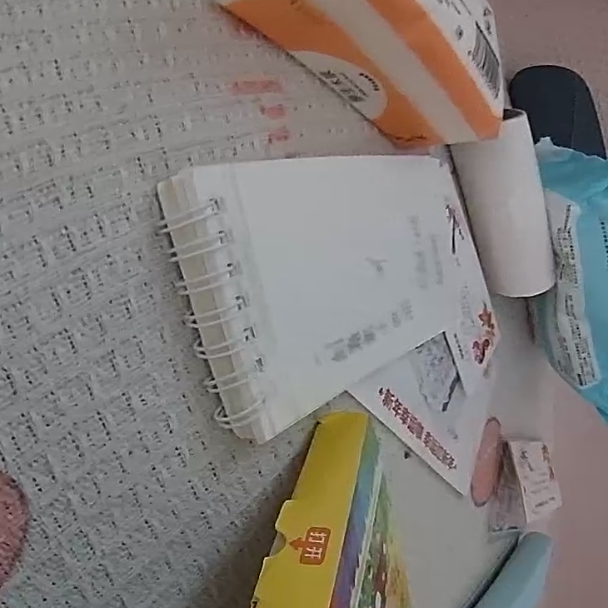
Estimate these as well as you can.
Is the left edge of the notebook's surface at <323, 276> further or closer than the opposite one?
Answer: closer
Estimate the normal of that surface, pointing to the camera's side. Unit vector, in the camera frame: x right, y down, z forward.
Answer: x=0.76, y=-0.06, z=-0.65
